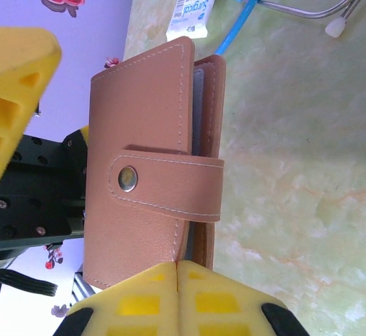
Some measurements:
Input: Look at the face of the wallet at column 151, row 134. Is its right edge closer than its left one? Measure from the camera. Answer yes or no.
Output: Yes
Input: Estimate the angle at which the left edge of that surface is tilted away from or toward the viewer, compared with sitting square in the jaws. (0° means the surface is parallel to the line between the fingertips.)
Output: 40 deg away
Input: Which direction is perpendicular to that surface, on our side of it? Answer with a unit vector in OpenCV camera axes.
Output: [-0.63, -0.03, -0.78]
